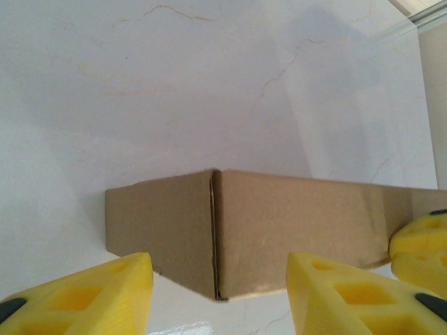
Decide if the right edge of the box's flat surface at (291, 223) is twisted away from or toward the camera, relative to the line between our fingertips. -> Away.
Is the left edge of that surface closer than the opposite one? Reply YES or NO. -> YES
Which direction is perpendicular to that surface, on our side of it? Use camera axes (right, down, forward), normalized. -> x=0.60, y=-0.13, z=-0.79
